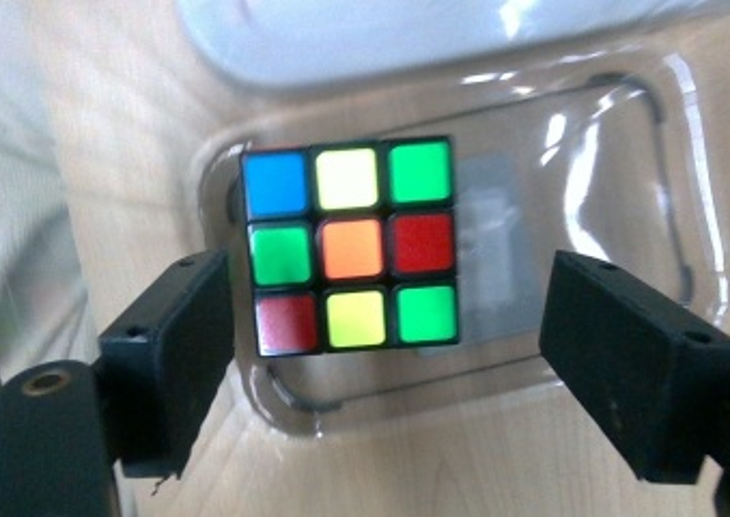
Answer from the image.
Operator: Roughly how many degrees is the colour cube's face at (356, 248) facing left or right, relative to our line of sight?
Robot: Right by 1 degree.
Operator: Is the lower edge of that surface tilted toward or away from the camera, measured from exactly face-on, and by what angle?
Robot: Away by 4 degrees.
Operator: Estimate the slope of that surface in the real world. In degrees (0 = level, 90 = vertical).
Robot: 2 degrees.
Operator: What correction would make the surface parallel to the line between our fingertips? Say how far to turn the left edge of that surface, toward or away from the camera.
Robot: Turn it toward the camera by 1 degree.
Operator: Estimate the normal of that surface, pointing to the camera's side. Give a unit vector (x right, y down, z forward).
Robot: (0.03, 0.10, -0.99)
